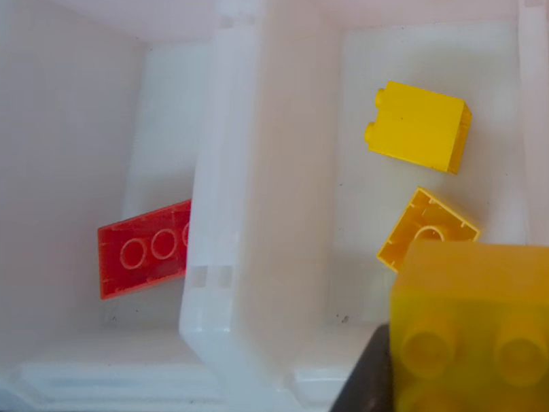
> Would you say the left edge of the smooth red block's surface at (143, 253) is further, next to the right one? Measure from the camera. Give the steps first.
Normal (right, down, forward): [-0.44, -0.01, -0.90]
Result: Yep
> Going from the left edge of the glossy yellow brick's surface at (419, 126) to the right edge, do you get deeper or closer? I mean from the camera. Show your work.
Normal (right, down, forward): [-0.48, -0.03, -0.88]
Result: Closer
